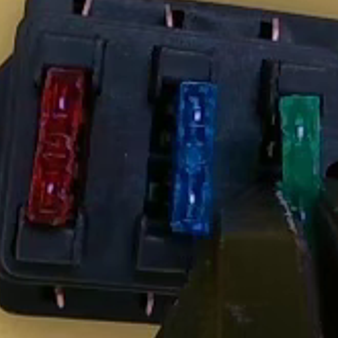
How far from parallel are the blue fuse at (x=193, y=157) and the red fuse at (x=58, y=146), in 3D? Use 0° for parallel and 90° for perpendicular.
4 deg
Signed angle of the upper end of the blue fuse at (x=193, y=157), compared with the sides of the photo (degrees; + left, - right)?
-3
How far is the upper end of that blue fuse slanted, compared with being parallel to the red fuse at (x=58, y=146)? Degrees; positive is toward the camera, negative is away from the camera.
2
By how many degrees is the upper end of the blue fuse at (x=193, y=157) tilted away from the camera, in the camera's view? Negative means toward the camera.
0
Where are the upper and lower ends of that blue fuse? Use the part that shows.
(x=197, y=82) and (x=188, y=233)
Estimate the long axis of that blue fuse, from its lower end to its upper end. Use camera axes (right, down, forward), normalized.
(0.06, -1.00, -0.01)
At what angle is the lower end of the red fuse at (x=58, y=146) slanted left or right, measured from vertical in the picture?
Left by 7 deg
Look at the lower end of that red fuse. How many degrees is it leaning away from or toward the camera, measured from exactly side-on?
Toward by 3 deg
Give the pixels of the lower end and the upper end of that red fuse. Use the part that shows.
(x=48, y=225) and (x=67, y=68)
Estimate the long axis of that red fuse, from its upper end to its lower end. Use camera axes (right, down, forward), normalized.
(-0.11, 0.99, -0.03)
